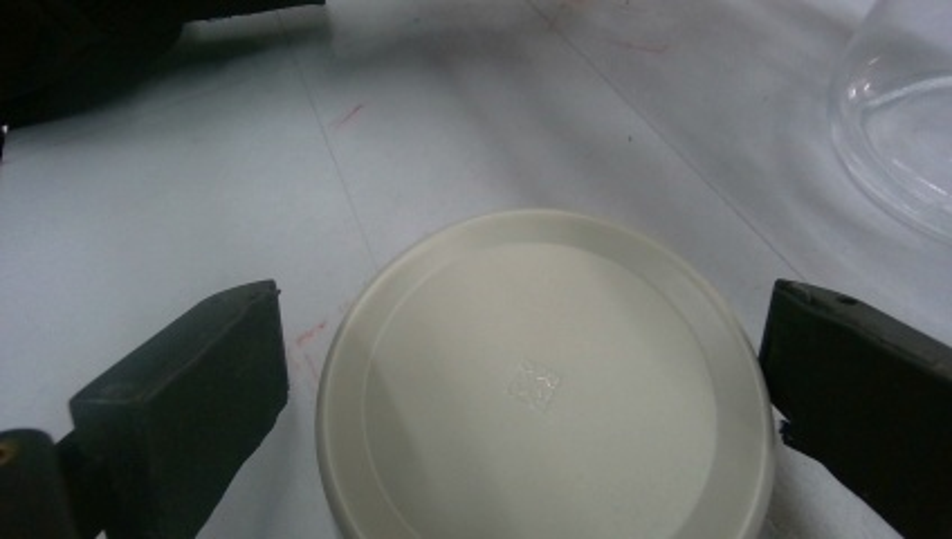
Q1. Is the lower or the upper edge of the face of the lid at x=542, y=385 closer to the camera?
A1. the lower edge

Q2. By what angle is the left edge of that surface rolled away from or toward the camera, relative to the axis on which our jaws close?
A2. away from the camera by 4 degrees

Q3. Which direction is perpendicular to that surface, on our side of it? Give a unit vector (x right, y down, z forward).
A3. [-0.06, -0.51, -0.86]

